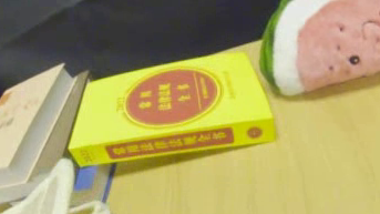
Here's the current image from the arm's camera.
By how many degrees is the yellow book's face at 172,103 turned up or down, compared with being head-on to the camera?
52 degrees up.
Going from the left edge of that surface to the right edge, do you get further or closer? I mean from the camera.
Closer.
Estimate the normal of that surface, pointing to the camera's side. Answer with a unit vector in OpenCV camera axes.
[-0.21, -0.76, -0.61]
